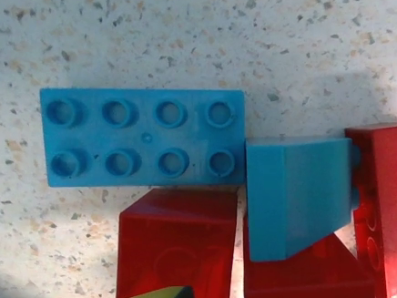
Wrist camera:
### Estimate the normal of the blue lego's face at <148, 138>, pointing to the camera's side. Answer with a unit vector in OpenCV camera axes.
[-0.14, 0.07, -0.99]

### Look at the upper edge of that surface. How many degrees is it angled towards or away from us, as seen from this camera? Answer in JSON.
{"direction": "towards", "degrees": 3}

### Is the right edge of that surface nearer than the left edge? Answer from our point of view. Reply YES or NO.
YES

